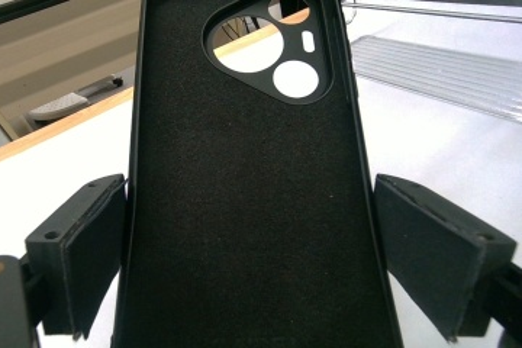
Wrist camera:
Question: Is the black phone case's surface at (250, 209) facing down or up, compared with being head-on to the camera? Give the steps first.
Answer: Normal (right, down, forward): [0.14, -0.27, -0.95]
Result: Up

